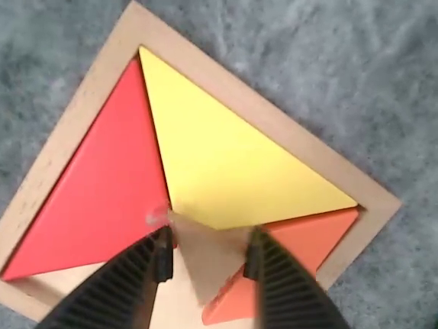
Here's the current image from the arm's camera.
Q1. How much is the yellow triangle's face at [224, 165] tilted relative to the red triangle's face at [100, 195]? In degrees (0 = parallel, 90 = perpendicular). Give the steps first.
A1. Normal (right, down, forward): (0.10, 0.23, -0.97)
Other normal: (0.10, 0.22, -0.97)
Result: 1 deg

